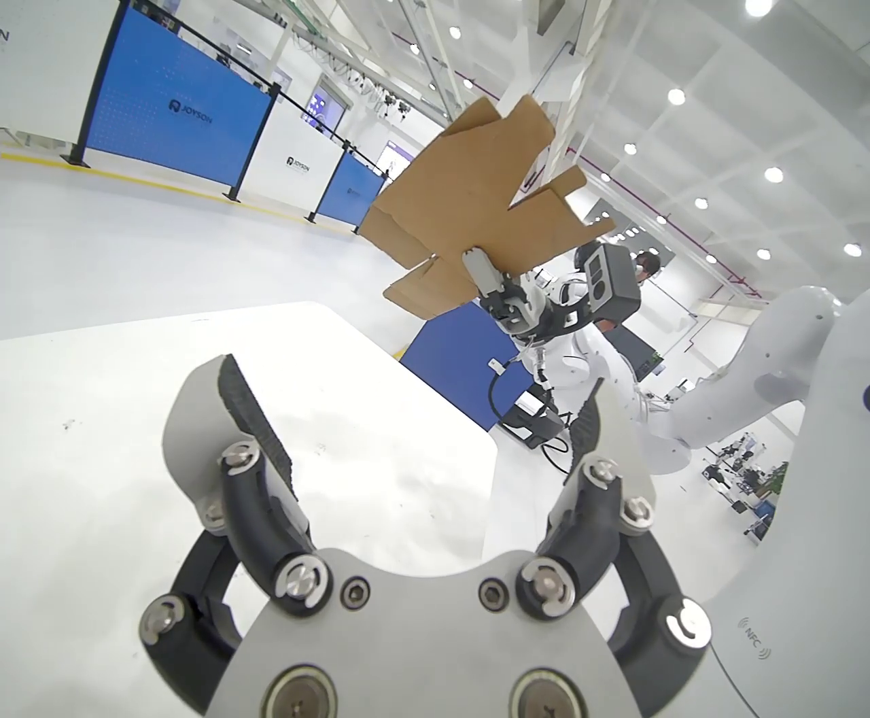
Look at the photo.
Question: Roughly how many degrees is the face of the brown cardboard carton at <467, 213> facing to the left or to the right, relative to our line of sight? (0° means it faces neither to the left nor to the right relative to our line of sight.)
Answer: 8 degrees left.

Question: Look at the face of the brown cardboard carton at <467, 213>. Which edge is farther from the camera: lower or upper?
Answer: Lower.

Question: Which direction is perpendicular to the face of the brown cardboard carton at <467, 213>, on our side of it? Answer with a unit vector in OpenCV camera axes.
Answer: x=-0.17, y=0.86, z=-0.48

